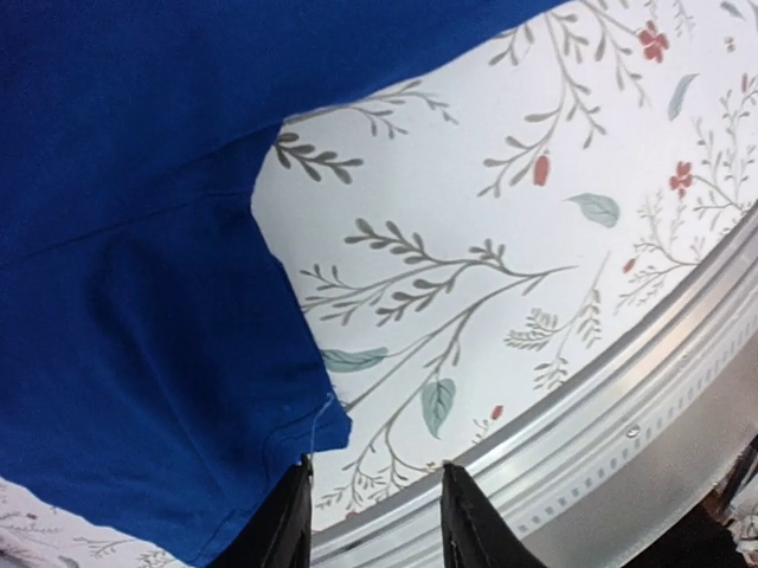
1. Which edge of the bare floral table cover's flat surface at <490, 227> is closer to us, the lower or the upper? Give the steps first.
Normal (right, down, forward): [0.26, 0.42, -0.87]
Result: Upper
